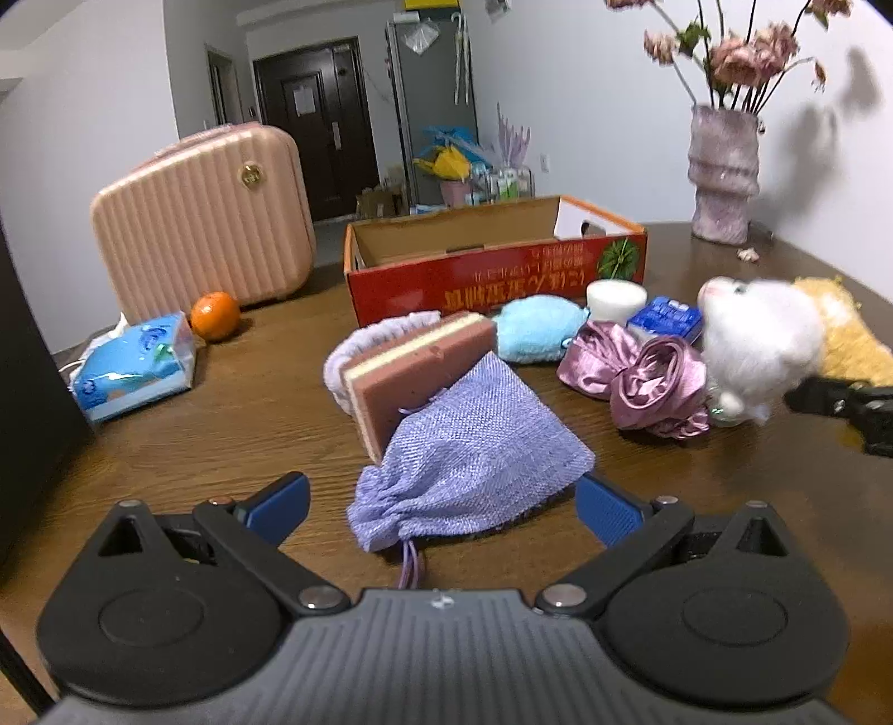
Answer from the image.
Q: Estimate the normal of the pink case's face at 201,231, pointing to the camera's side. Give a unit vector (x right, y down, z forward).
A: x=0.22, y=0.50, z=-0.84
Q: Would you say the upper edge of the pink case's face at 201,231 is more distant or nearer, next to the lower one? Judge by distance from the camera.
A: Nearer
